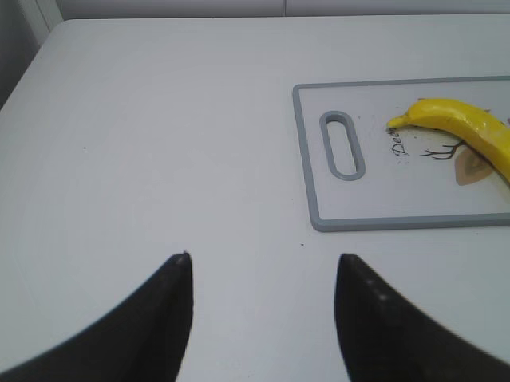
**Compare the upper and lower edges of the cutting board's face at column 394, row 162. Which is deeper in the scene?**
upper

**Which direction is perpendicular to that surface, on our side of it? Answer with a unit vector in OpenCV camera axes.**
x=-0.02, y=-0.61, z=-0.79

